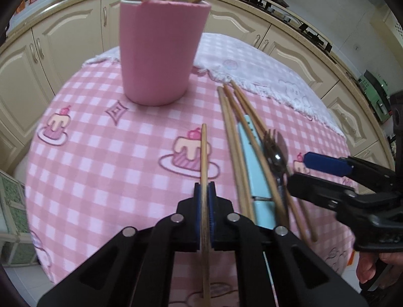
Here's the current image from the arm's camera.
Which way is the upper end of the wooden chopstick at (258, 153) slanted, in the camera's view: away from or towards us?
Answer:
Away from us.
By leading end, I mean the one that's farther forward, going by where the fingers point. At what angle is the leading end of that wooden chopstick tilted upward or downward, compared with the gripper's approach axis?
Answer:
Upward by 48°.
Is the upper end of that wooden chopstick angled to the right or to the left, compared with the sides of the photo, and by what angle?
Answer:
To the left by 24°.
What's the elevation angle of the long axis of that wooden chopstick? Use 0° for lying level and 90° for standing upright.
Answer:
4°.
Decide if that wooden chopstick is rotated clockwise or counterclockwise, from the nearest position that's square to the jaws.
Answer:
Counterclockwise.
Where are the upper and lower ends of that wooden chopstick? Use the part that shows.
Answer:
(223, 85) and (286, 225)
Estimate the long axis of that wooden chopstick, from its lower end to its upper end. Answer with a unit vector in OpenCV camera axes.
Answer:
[-0.27, -0.87, 0.41]
